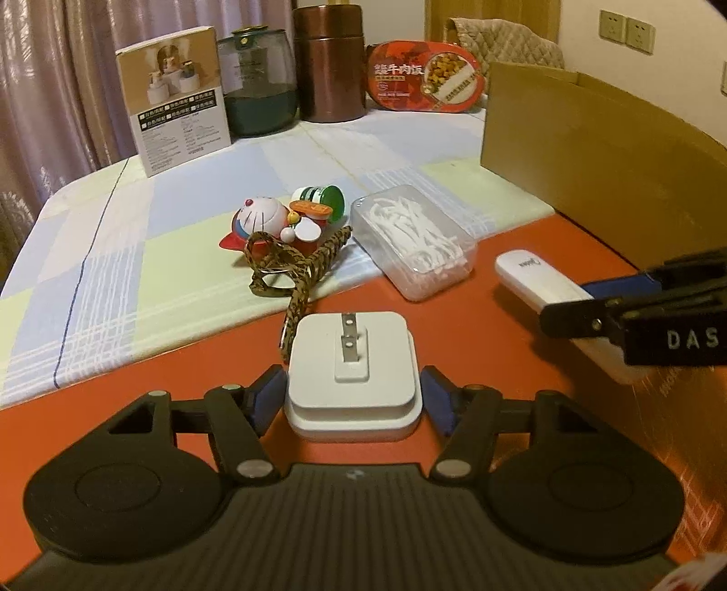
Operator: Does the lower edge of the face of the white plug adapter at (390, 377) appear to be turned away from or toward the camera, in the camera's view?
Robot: toward
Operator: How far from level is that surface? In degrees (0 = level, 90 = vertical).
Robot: 2 degrees
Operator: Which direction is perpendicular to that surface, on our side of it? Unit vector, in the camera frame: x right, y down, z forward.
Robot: [-0.04, -0.69, -0.72]
